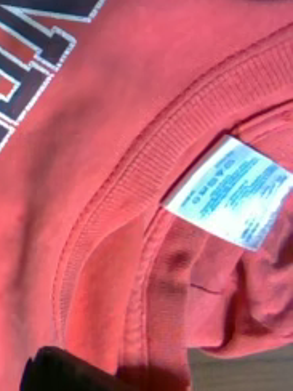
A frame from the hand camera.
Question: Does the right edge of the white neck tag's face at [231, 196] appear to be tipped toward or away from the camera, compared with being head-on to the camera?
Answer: Away from the camera

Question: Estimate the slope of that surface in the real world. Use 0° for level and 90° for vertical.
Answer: 5°

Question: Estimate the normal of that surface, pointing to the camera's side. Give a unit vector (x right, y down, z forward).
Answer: [0.57, 0.38, -0.73]

